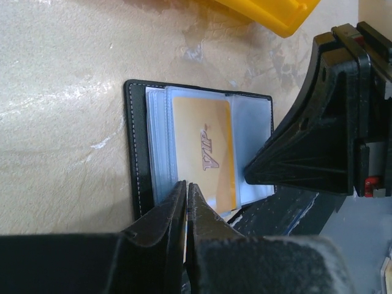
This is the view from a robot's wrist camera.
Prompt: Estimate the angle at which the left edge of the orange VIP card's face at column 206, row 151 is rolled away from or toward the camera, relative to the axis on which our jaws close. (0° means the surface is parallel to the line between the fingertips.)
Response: 40 degrees toward

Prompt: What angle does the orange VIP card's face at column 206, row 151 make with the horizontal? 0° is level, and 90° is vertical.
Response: 0 degrees

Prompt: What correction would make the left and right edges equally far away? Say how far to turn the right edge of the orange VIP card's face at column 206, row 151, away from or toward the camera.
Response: turn it 42 degrees toward the camera

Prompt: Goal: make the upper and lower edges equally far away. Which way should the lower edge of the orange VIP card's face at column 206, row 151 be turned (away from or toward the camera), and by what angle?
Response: turn it 2 degrees away from the camera

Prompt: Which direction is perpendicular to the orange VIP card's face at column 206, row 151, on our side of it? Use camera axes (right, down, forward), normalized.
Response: (0.64, -0.04, -0.77)

